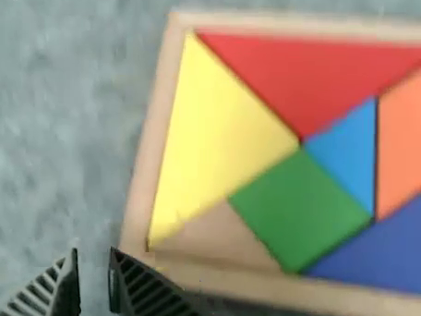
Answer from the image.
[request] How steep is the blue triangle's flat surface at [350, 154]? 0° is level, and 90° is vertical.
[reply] 2 degrees
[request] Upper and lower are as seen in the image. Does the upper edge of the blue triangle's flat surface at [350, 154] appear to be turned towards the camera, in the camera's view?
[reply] no
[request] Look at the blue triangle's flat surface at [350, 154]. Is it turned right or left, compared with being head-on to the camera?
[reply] right
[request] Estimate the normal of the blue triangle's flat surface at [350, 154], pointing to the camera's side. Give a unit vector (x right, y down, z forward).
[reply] x=0.07, y=-0.36, z=-0.93
